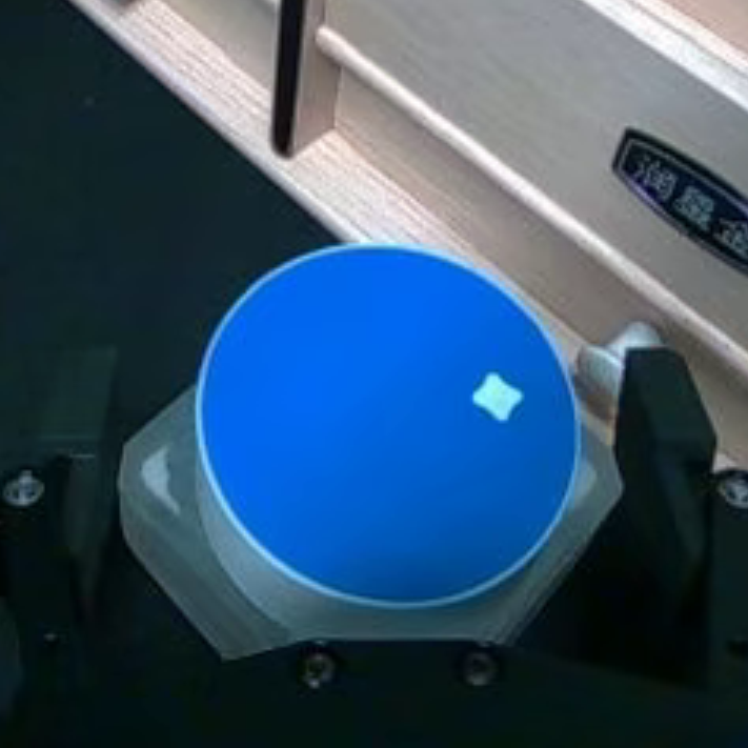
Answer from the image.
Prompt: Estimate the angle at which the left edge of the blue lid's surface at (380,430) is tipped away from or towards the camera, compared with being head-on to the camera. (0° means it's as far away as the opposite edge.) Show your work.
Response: Normal (right, down, forward): x=0.08, y=-0.47, z=-0.88
Result: towards the camera by 5 deg

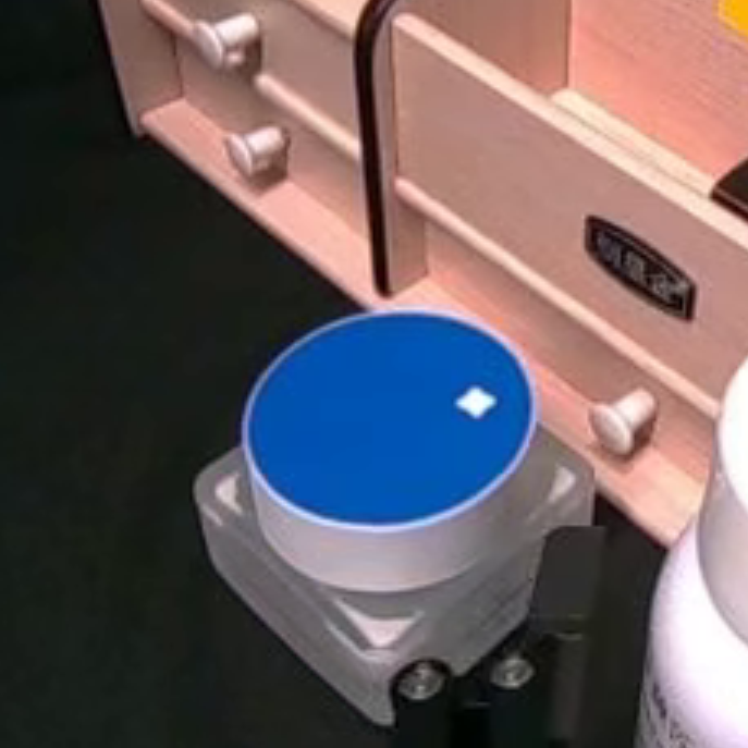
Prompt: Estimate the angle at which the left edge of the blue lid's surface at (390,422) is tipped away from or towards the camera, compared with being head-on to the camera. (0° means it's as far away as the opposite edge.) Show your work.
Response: Normal (right, down, forward): x=-0.10, y=-0.67, z=-0.73
Result: away from the camera by 7 deg

